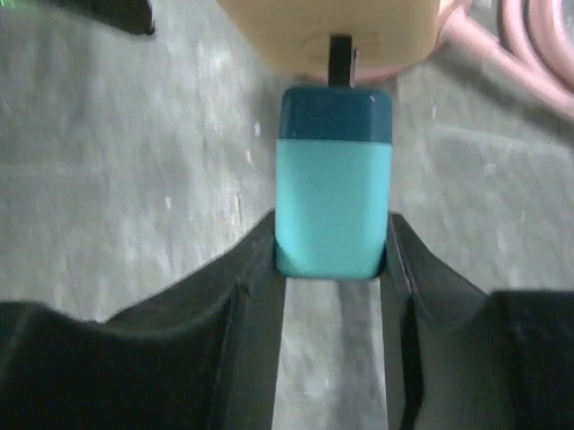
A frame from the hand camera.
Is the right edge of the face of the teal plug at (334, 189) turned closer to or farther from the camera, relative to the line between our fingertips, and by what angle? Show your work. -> Normal (right, down, forward): [-0.12, 0.06, -0.99]
Line between the fingertips: [0.99, 0.01, -0.15]
Result: farther by 2 degrees
